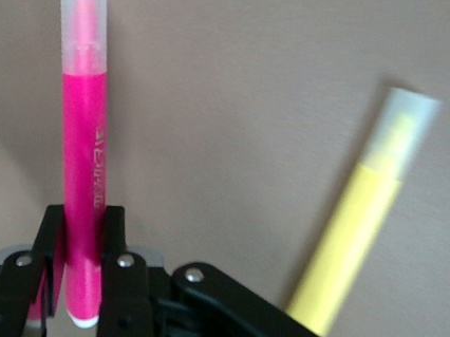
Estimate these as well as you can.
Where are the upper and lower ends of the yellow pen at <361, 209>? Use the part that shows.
<419, 93> and <304, 325>
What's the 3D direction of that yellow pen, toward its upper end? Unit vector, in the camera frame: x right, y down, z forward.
(0.36, -0.88, -0.32)
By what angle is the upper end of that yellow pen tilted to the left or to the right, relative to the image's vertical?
to the right by 26°
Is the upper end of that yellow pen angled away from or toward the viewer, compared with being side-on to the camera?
toward the viewer
